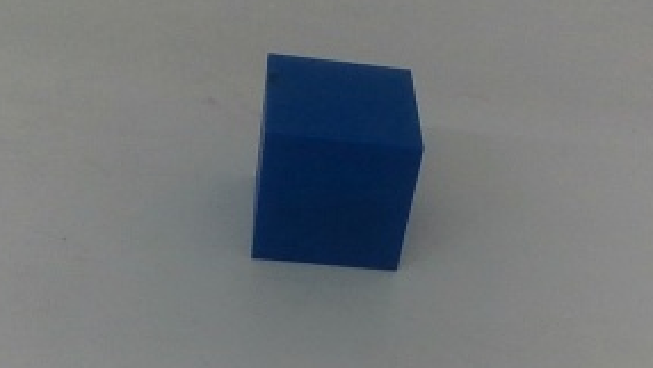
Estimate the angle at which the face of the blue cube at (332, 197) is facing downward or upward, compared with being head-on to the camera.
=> 31° down
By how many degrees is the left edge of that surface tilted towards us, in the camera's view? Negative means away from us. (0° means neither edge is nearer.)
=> 3
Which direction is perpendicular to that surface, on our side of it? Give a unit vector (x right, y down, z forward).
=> [0.04, 0.50, -0.87]
